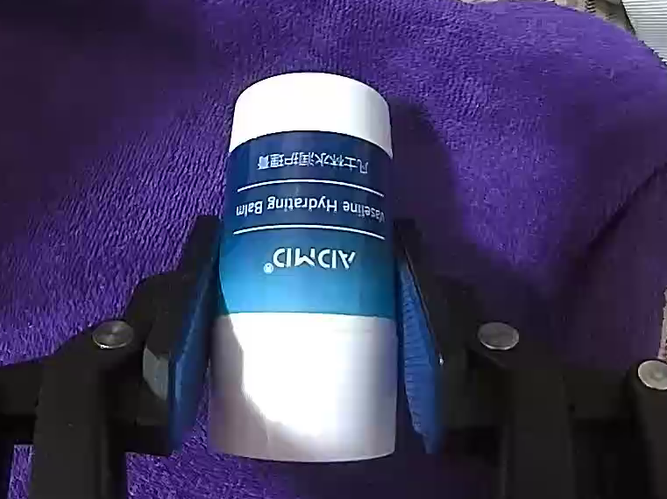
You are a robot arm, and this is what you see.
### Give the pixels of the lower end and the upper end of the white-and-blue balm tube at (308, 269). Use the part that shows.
(312, 461) and (305, 73)

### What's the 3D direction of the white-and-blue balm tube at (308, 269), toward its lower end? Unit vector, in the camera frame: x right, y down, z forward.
[0.03, 0.98, -0.20]

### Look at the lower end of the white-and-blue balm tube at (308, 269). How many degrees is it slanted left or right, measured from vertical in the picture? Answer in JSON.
{"direction": "right", "degrees": 1}

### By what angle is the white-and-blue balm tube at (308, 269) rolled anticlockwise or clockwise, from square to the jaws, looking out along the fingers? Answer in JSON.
{"direction": "anticlockwise", "degrees": 1}

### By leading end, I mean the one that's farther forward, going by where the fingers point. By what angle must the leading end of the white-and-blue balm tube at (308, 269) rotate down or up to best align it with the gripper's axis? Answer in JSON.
{"turn": "down", "degrees": 47}

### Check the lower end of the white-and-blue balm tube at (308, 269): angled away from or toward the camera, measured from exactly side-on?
Toward.

